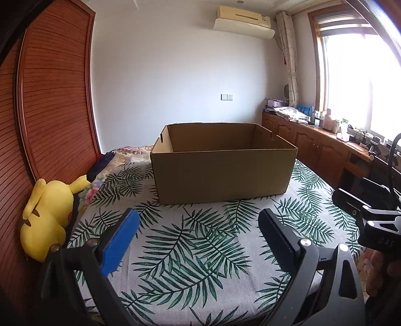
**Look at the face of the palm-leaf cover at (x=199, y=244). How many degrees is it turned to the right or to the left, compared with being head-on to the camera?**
1 degree to the left

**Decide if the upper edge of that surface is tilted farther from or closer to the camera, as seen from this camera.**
farther from the camera

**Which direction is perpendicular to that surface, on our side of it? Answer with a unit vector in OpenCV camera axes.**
[-0.01, -0.90, -0.44]

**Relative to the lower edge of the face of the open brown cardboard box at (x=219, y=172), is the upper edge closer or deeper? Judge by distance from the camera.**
closer

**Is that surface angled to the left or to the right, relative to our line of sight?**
to the right

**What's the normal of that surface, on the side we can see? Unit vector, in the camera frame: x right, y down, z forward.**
[0.09, 0.49, -0.87]

